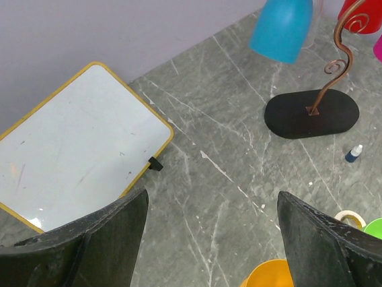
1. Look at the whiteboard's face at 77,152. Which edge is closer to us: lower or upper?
lower
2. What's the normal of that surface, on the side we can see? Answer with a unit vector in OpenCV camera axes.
x=0.40, y=-0.21, z=-0.89
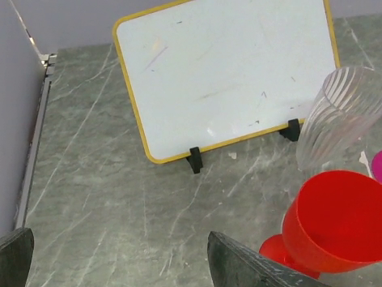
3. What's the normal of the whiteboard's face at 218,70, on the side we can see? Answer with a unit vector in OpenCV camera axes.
x=0.20, y=-0.02, z=-0.98
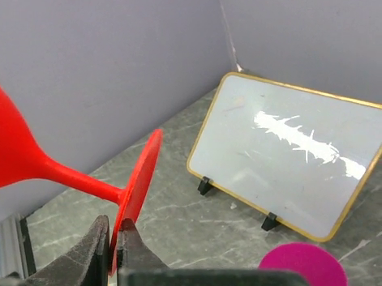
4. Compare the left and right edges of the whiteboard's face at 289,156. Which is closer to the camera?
right
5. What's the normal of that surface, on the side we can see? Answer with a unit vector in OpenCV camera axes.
x=-0.59, y=-0.18, z=-0.79
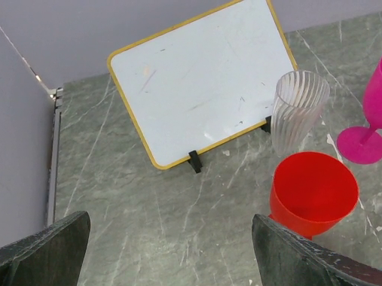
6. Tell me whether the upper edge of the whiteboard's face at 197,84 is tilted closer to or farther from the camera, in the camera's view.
farther
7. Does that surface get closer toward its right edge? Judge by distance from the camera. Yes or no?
no
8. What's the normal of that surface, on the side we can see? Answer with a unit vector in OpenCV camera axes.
x=0.16, y=-0.07, z=-0.98
